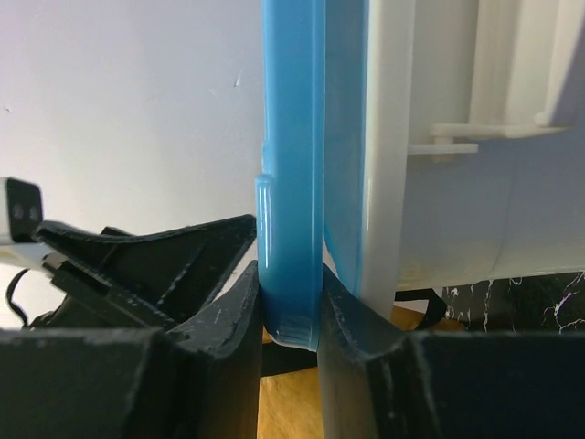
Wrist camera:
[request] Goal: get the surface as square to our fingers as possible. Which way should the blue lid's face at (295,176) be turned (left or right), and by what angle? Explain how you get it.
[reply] Normal (right, down, forward): x=-0.09, y=0.24, z=-0.97
Fingers: x=0.00, y=-0.76, z=0.65
Result: turn it right by 5 degrees
